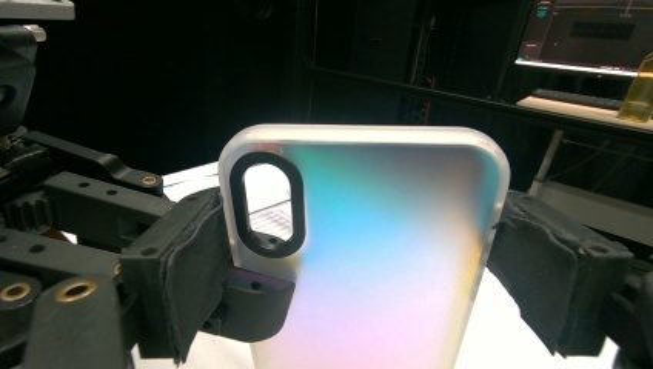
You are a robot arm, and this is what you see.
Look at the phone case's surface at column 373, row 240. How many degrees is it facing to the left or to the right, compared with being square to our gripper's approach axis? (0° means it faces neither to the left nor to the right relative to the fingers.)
2 deg to the left

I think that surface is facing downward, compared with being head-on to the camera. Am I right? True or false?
true

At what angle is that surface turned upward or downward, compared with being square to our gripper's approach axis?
6 deg downward

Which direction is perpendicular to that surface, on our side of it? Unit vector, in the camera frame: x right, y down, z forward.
x=-0.03, y=0.41, z=-0.91

